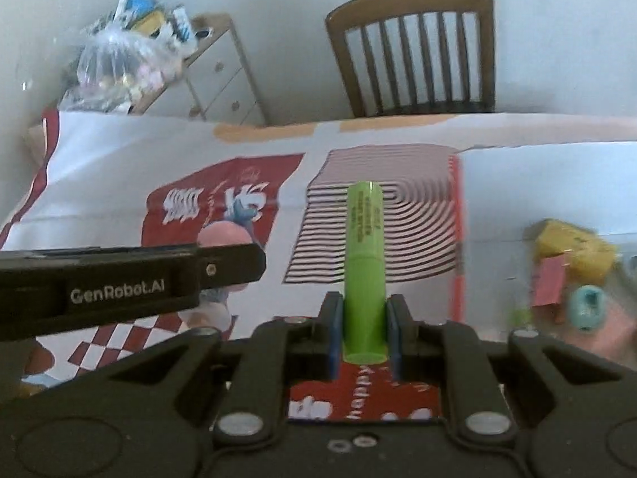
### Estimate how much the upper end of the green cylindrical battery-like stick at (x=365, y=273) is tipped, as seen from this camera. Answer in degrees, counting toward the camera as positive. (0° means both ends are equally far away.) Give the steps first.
Ends: upper (x=368, y=181); lower (x=362, y=365)
Axis, lower to upper (right, down, forward): [0.10, -0.82, 0.56]
Result: -32

